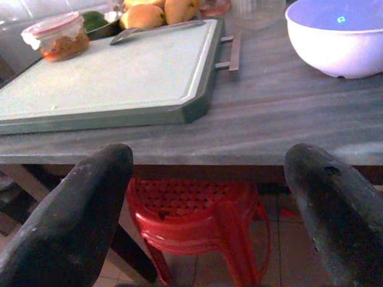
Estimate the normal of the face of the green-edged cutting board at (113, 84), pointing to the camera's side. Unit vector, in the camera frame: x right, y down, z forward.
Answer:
(-0.23, -0.72, -0.66)
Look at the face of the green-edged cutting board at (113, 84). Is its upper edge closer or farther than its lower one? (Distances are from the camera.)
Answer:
farther
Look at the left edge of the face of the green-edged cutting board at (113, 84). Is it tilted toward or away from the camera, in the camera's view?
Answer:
away from the camera
